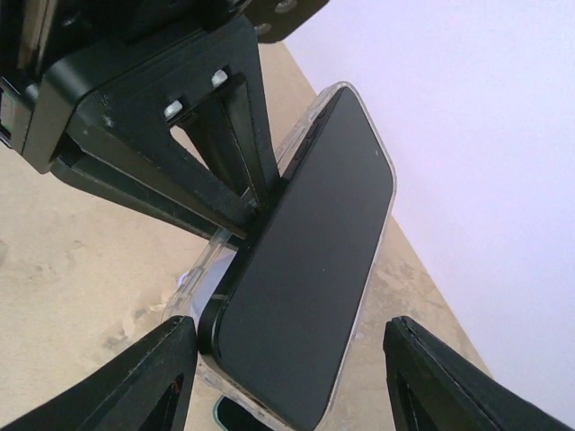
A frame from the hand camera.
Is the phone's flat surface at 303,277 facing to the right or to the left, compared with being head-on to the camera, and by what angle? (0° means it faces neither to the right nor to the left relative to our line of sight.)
53° to the right.
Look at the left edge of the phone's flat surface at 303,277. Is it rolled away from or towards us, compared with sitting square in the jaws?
Towards us.
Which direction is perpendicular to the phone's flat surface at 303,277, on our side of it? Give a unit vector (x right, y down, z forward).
[0.77, -0.13, -0.63]
